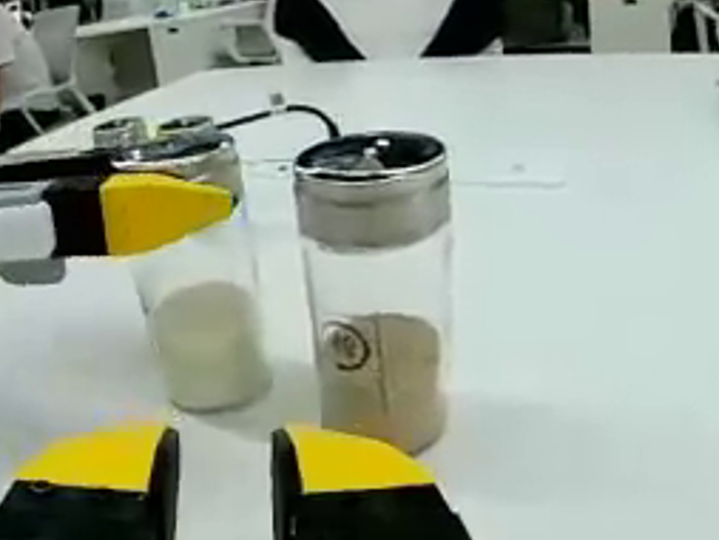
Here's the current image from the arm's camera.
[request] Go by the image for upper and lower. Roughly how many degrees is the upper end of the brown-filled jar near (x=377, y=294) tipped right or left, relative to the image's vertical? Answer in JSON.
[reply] {"direction": "left", "degrees": 4}
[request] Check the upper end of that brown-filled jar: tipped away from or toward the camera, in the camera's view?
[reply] toward
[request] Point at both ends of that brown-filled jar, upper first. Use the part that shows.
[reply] (x=360, y=132) and (x=385, y=457)
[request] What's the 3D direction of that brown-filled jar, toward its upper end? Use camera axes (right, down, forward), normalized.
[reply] [-0.09, -0.88, -0.46]
